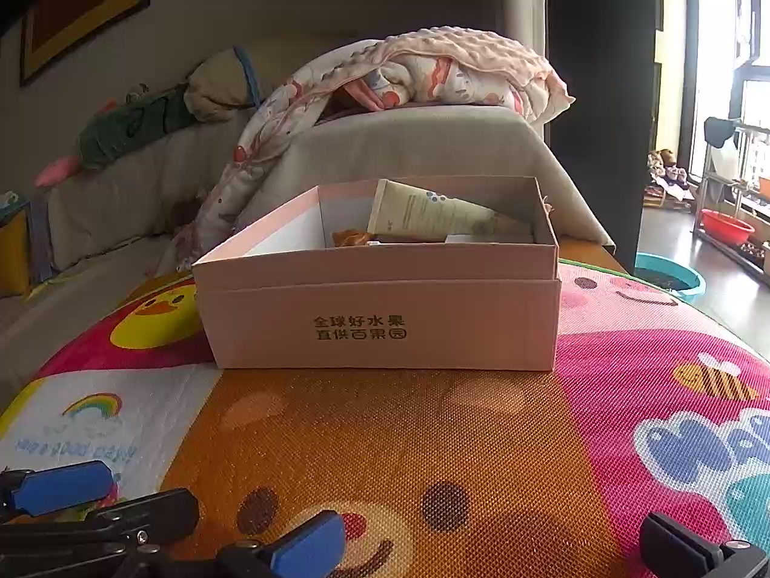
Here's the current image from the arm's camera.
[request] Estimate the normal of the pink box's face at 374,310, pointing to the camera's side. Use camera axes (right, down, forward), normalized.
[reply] (-0.24, 0.40, -0.89)
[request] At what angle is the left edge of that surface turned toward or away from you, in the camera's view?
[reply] 16° away from me
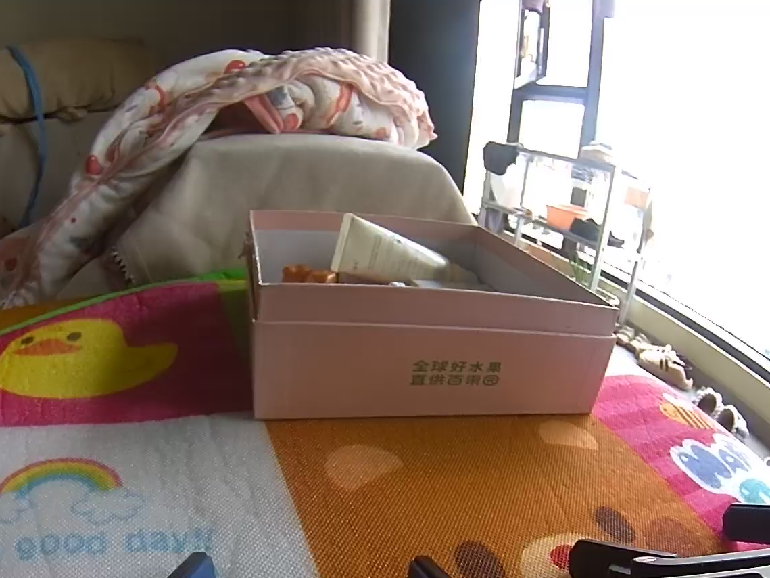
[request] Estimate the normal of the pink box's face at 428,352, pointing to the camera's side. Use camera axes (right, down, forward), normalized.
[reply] (0.26, 0.29, -0.92)
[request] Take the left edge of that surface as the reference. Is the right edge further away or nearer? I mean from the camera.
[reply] further away
